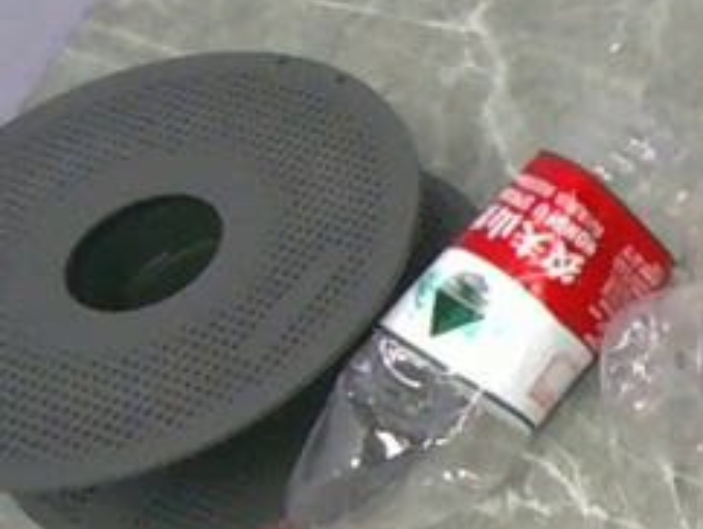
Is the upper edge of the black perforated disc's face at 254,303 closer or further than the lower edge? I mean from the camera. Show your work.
Normal (right, down, forward): x=-0.50, y=-0.57, z=-0.66
Result: Further.
